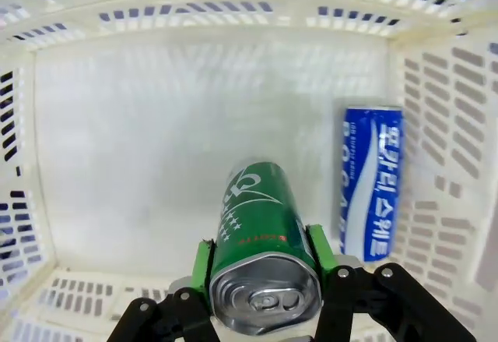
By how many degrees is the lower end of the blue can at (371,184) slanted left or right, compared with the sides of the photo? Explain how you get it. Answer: Ends: lower (363,261); upper (374,106)
Result: 4 deg left
